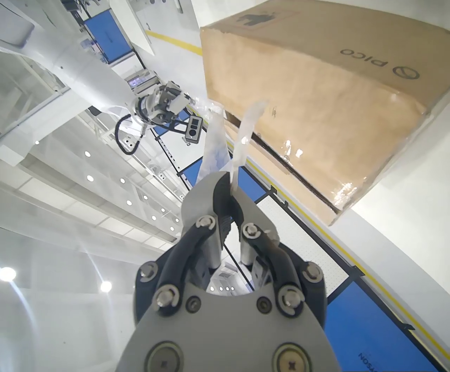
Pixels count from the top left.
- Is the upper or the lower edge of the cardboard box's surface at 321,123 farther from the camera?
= lower
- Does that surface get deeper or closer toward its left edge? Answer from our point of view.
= deeper
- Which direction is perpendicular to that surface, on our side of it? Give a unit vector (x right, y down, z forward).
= [-0.85, 0.44, -0.28]
